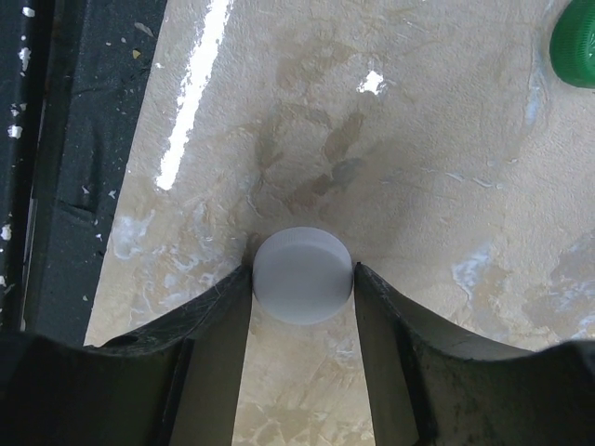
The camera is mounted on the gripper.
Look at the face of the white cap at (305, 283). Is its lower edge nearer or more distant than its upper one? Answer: more distant
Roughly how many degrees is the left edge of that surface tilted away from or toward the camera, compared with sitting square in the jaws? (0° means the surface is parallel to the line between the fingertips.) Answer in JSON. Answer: {"direction": "toward", "degrees": 1}
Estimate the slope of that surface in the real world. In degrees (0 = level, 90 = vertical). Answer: 5°
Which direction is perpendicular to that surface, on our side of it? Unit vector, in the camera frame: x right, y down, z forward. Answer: [-0.01, 0.36, -0.93]
